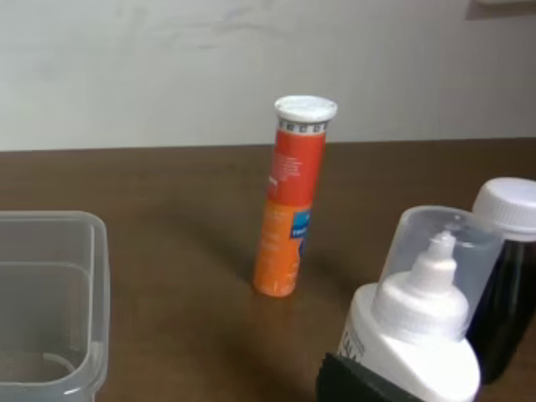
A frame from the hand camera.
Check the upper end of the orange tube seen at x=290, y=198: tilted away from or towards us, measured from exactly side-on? towards
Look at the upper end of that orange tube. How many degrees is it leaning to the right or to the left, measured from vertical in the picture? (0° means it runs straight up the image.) right by 11 degrees
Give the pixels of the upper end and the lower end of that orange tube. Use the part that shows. x=310, y=97 and x=270, y=295
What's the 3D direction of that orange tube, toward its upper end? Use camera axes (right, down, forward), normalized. [0.14, -0.85, -0.50]
